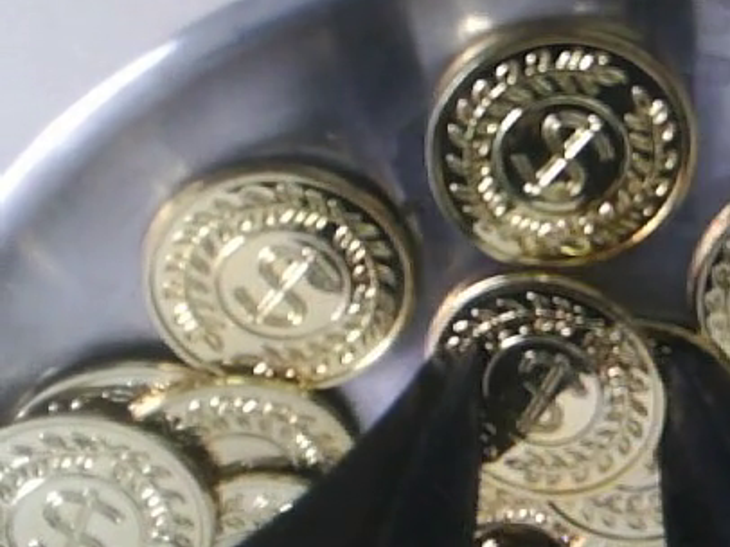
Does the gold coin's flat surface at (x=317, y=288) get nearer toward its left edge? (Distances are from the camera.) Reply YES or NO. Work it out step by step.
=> Normal (right, down, forward): [-0.09, 0.46, -0.88]
Result: NO
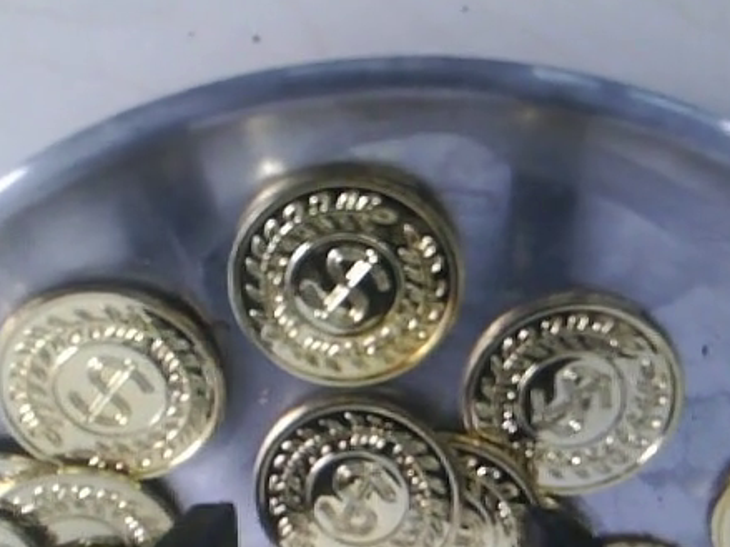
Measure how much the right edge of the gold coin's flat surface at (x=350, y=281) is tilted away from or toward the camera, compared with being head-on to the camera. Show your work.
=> Normal (right, down, forward): [-0.01, 0.34, -0.94]
Result: 2 degrees toward
